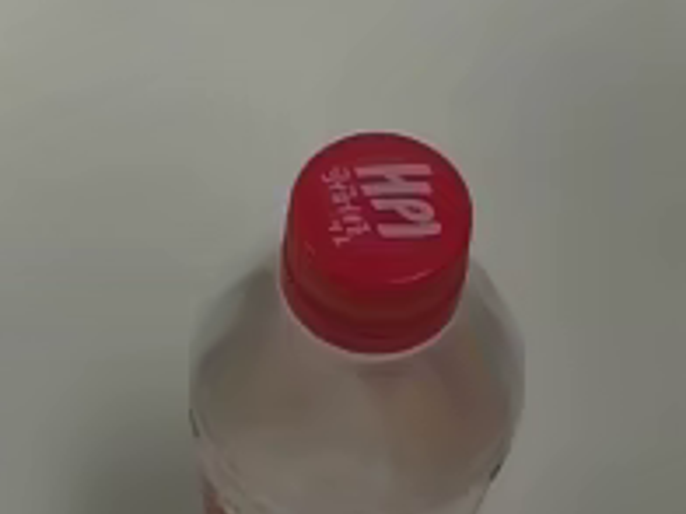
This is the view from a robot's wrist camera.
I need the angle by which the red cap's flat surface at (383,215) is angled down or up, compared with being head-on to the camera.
up by 29 degrees
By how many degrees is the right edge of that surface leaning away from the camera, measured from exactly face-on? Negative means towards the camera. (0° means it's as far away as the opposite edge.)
5
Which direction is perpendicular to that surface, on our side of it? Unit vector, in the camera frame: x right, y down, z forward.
[0.04, -0.46, -0.89]
